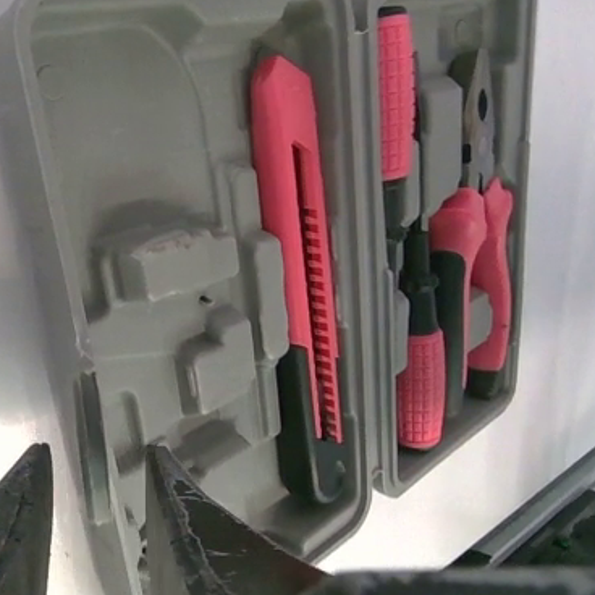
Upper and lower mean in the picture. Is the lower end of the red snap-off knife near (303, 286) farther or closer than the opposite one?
Farther.
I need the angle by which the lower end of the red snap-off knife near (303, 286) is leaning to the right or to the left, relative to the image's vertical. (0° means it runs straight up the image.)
To the right by 5°.
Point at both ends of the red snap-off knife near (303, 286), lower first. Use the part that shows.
(322, 502) and (281, 54)
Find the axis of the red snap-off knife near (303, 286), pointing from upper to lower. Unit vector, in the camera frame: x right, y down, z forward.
x=0.11, y=0.96, z=0.26
